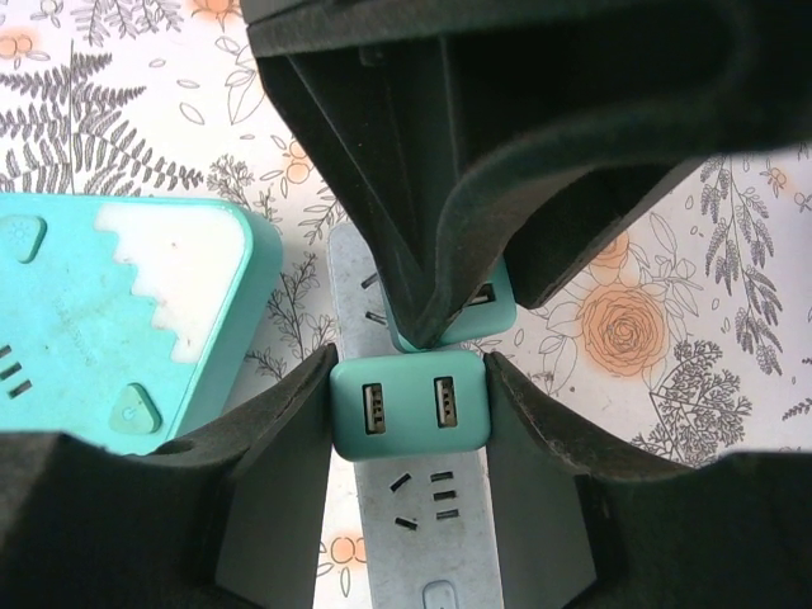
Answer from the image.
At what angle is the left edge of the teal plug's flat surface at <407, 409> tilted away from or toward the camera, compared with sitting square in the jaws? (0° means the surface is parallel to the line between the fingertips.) 1 degree away.
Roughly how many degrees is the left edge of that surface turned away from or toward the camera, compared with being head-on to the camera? 1 degree away.
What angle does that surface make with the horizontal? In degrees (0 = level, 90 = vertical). 9 degrees.
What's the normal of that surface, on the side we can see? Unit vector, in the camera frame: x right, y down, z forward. [-0.02, -0.09, -1.00]
